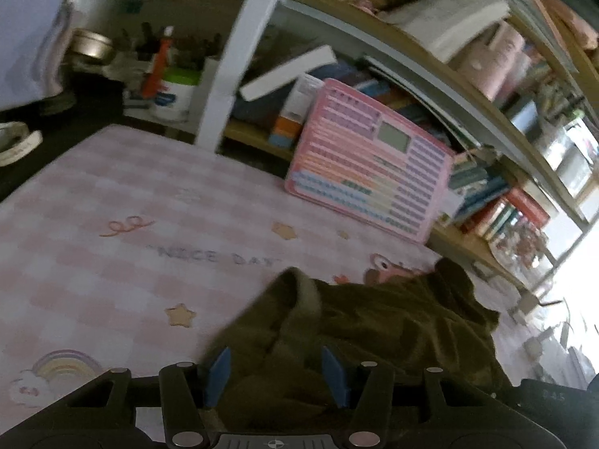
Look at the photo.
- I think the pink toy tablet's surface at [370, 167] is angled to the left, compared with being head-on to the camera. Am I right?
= No
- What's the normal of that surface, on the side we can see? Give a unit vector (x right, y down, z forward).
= [0.26, 0.19, -0.95]
